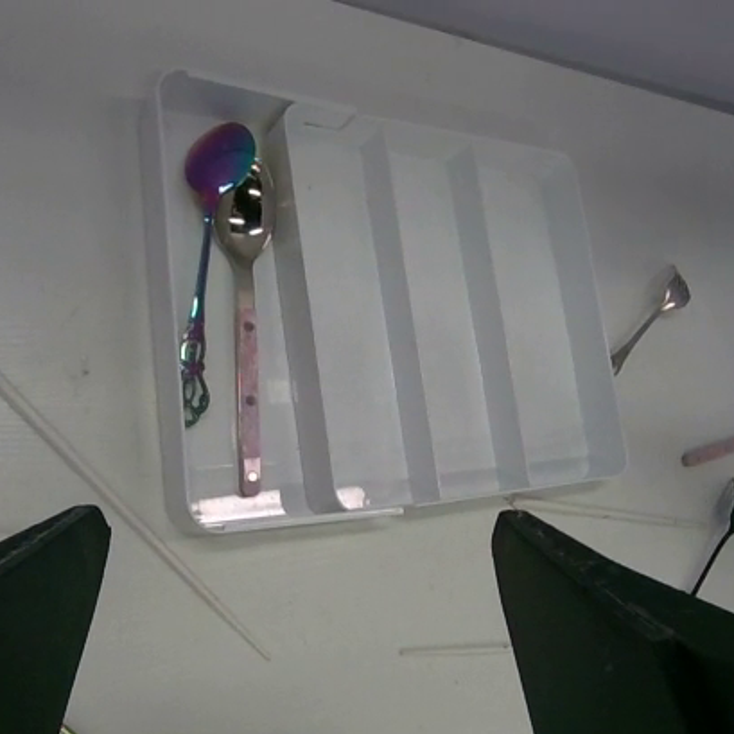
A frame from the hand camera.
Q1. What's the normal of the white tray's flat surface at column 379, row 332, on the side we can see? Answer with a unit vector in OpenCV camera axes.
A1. [0.52, -0.23, -0.82]

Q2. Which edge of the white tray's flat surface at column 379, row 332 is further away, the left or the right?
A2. right

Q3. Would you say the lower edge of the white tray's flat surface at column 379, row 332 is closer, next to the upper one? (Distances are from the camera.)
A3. yes

